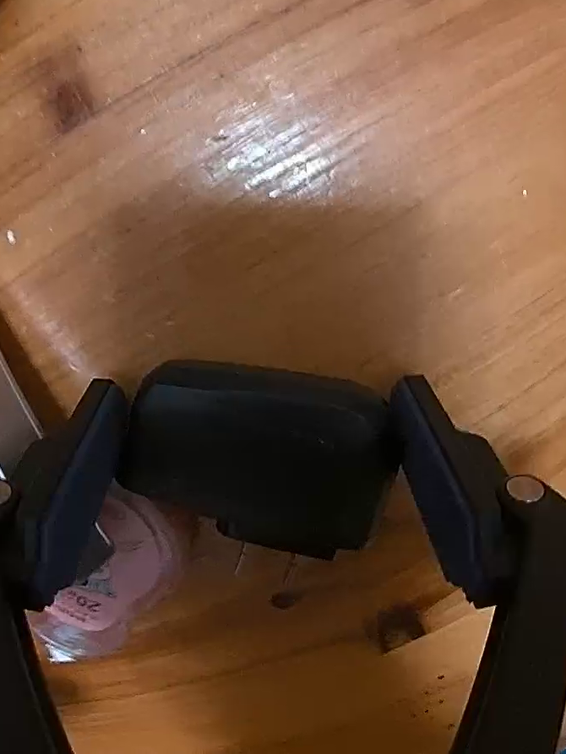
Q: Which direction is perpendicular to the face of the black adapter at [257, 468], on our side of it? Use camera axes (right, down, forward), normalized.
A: [-0.12, 0.14, -0.98]
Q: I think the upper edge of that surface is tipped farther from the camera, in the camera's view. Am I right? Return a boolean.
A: False
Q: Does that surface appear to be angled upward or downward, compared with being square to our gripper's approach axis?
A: Up
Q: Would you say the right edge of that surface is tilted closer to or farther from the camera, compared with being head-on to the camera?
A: Closer
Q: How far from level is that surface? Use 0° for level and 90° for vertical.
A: 10°
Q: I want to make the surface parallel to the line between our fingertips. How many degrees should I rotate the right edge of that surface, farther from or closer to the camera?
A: Turn it farther from the camera by 10°
